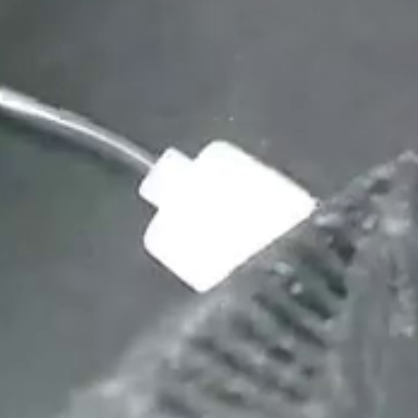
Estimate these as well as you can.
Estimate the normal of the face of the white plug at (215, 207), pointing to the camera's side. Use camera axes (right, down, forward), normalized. x=-0.06, y=0.20, z=-0.98
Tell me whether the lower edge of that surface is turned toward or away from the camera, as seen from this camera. away from the camera
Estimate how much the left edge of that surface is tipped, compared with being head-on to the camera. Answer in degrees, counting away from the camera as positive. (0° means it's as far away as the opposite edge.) 3
